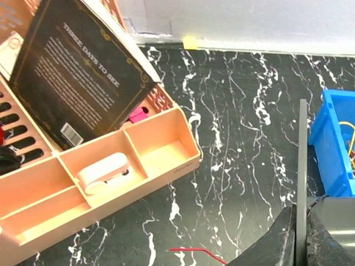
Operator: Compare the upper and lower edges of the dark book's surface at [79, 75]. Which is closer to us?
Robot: Upper.
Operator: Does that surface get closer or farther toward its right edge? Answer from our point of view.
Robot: Closer.
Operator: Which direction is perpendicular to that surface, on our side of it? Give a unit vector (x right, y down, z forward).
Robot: [-0.58, 0.33, -0.75]
